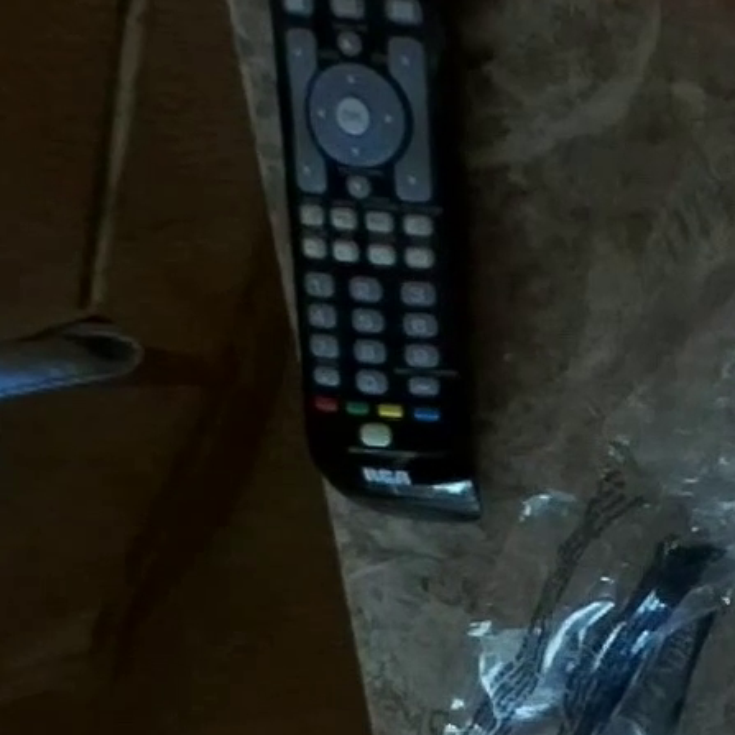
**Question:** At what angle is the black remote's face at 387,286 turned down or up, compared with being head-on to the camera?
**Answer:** Down by 10°

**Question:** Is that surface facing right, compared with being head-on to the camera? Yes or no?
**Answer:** No

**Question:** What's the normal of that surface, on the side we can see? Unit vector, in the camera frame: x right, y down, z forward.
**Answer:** (-0.45, 0.21, -0.87)

